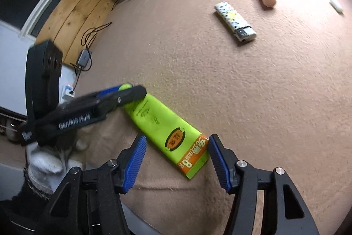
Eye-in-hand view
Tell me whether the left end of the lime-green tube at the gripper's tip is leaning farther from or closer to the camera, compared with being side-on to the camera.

Farther from the camera.

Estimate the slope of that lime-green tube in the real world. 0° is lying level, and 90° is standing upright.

5 degrees.

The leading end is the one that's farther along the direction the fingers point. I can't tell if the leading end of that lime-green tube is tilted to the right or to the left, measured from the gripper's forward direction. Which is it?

To the left.

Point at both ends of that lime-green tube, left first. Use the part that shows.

(133,97) and (204,163)

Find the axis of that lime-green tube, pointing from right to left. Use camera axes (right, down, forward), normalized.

[-0.69, -0.58, 0.43]

